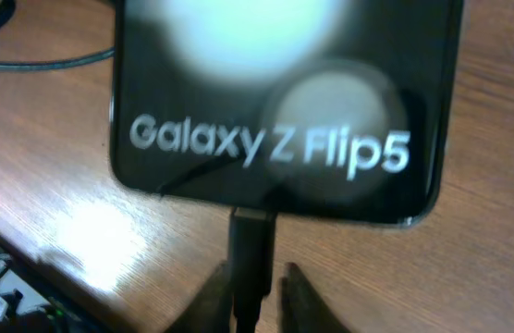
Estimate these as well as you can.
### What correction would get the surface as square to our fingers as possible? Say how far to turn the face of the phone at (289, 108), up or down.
turn it 23° down

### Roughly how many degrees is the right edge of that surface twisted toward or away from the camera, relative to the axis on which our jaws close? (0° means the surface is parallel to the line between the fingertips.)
10° toward the camera

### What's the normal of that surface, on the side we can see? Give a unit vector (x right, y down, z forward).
x=-0.19, y=0.03, z=-0.98

